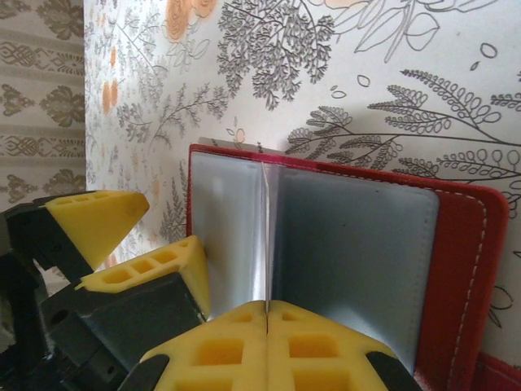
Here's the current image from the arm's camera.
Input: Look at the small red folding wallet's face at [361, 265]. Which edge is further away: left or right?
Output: left
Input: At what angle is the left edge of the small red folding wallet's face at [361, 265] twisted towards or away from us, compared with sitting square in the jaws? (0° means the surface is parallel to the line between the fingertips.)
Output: 50 degrees away
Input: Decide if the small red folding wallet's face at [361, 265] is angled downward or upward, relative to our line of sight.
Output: down
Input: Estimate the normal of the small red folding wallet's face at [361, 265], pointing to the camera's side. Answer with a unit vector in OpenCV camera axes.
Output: (-0.77, 0.09, -0.63)
